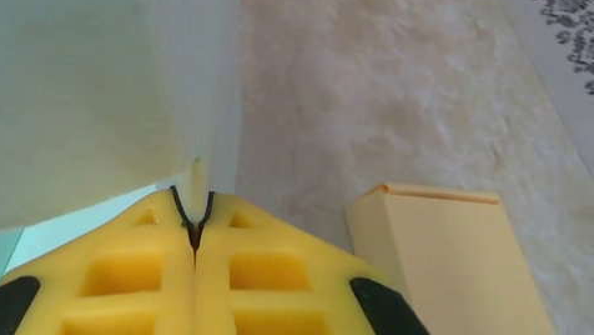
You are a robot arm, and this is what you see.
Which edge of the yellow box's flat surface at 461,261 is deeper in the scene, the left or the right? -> Right.
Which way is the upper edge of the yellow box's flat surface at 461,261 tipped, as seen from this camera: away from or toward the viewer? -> Away.
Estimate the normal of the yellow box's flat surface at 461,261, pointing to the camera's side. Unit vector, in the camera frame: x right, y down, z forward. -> x=0.49, y=-0.38, z=-0.78
